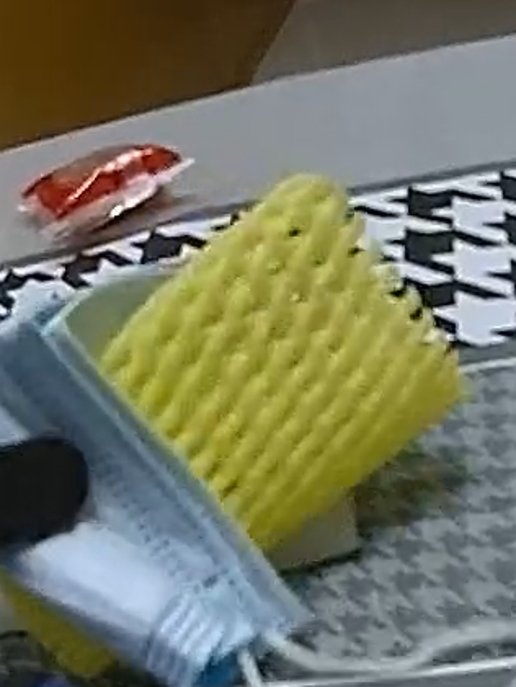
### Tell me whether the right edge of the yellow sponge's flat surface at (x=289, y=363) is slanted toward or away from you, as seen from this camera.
away

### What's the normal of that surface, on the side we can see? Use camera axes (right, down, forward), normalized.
[0.22, 0.01, -0.98]

